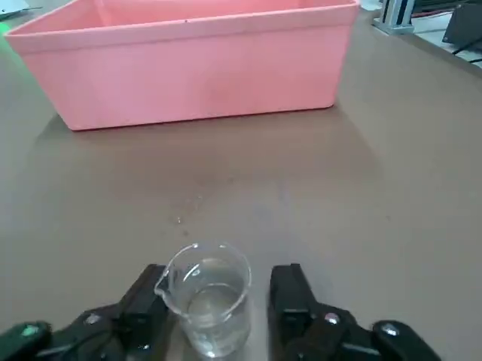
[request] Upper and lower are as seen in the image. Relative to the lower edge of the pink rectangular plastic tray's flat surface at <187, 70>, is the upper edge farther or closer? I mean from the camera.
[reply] closer
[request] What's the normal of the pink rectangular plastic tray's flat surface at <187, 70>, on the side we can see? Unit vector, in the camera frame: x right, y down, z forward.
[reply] [0.06, 0.72, -0.69]
